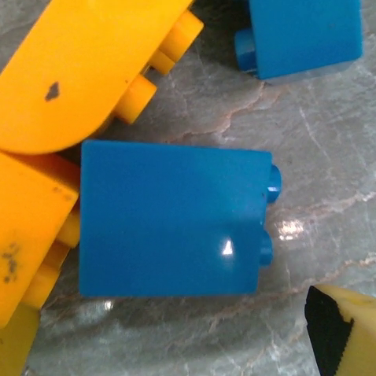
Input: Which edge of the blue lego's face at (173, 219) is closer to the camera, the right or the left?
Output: left
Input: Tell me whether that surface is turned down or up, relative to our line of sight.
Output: down
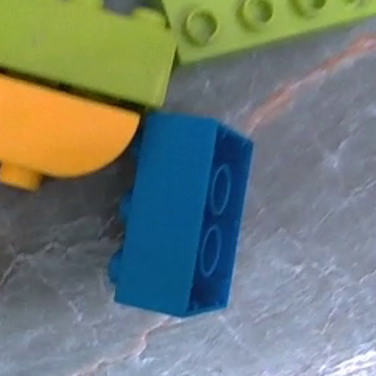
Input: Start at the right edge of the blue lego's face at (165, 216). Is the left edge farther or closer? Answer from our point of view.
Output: farther
